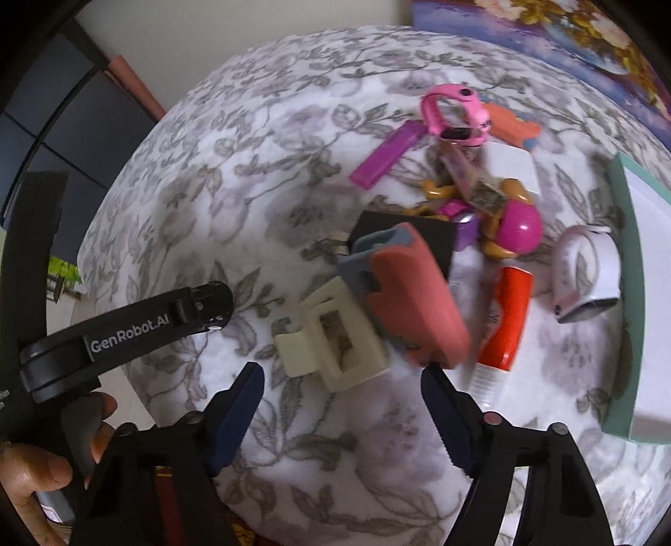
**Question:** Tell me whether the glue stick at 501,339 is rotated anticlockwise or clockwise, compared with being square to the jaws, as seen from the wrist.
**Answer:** Clockwise

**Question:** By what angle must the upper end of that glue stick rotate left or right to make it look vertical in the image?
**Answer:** Turn it 15 degrees left

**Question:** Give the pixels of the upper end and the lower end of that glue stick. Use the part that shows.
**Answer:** 516,267 and 477,408

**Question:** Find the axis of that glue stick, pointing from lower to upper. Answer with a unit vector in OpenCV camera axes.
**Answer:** (0.28, -0.96, 0.09)

